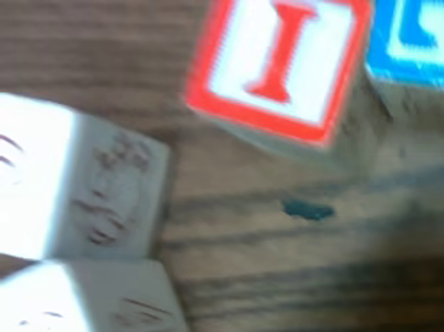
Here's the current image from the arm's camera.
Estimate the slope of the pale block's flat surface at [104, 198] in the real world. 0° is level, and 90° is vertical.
89 deg

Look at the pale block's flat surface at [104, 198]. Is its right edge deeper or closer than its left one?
Deeper

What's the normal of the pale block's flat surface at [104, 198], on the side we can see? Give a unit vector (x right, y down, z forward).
x=0.83, y=0.14, z=-0.54

